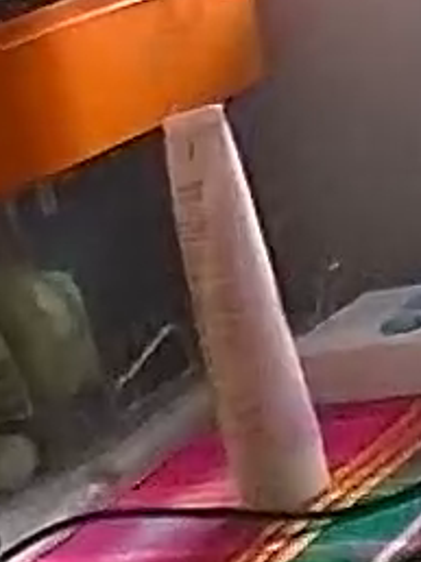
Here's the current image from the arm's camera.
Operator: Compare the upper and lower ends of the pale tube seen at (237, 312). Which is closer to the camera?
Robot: The upper end
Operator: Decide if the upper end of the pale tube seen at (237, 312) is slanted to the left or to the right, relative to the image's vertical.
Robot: To the left
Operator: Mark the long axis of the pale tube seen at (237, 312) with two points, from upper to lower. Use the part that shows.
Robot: (195, 109) and (288, 515)
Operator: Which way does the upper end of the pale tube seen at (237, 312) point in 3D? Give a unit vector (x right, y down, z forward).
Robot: [-0.27, -0.95, -0.14]
